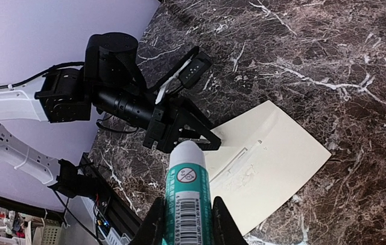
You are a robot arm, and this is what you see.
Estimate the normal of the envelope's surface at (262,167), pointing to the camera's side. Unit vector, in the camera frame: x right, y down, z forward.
x=-0.62, y=-0.35, z=-0.71
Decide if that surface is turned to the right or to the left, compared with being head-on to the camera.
to the left
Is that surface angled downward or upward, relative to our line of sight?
upward
